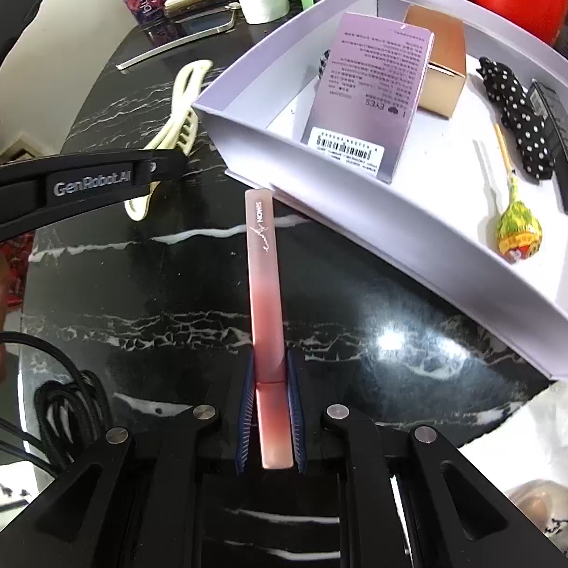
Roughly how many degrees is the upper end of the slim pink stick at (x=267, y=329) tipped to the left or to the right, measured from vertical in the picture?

Left by 4°

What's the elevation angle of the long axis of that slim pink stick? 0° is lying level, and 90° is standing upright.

0°

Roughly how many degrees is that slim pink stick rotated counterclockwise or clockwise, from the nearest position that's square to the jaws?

CCW by 4°

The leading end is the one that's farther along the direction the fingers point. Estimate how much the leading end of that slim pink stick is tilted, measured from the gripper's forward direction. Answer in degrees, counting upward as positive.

61

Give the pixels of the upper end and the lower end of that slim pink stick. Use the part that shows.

(x=258, y=189) and (x=277, y=469)

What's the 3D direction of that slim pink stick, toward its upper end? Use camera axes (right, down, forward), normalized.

[-0.08, -0.97, 0.22]

